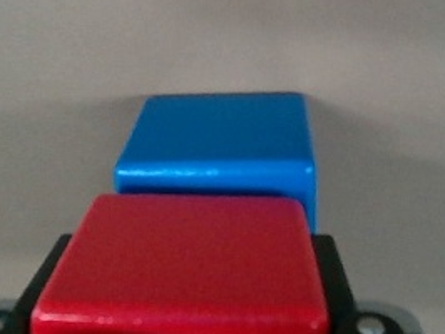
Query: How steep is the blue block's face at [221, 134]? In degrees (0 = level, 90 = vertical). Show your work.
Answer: Normal (right, down, forward): x=-0.04, y=-0.88, z=-0.47
Up: x=-0.05, y=0.46, z=-0.89
Result: 89°
